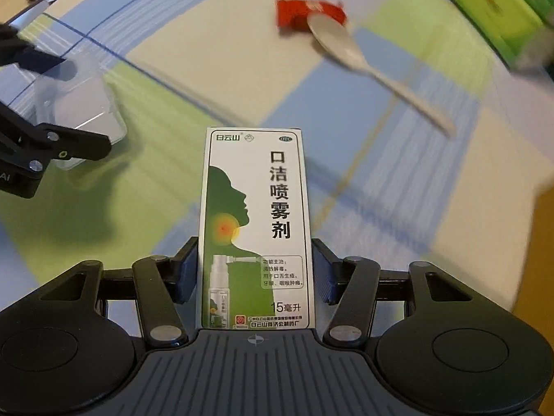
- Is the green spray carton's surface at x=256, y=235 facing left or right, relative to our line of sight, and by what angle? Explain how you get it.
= Normal (right, down, forward): (0.10, -0.40, -0.91)
Result: 3 degrees right
